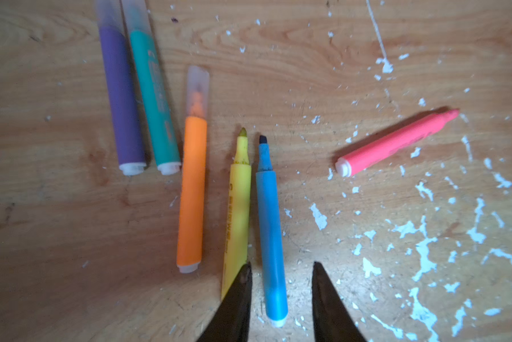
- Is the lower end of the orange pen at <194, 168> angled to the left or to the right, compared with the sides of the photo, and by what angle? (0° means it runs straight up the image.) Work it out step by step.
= Ends: lower <188, 272>; upper <200, 67>
Result: to the left by 3°
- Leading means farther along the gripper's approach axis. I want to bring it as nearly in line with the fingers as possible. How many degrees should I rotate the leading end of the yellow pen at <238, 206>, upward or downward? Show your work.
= Ends: upper <244, 128>; lower <231, 298>
Axis, lower to upper (right, down, forward): (0.08, -0.99, 0.09)
Fingers: (0.09, -0.47, 0.88)
Result: turn it downward by 56°
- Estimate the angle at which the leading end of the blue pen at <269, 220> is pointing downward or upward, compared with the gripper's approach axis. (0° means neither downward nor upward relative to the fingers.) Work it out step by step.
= Ends: upper <263, 135>; lower <278, 327>
Axis, lower to upper (right, down, forward): (-0.07, -0.99, 0.09)
Fingers: (0.09, -0.47, 0.88)
Result: upward by 57°
